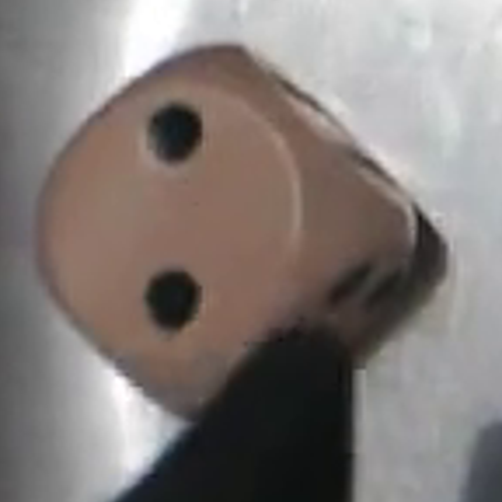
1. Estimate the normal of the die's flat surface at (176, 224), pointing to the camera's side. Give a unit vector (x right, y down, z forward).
(-0.36, -0.11, -0.93)
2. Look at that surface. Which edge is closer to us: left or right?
the right edge
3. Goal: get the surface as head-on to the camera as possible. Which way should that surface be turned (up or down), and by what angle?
turn it down by 8°
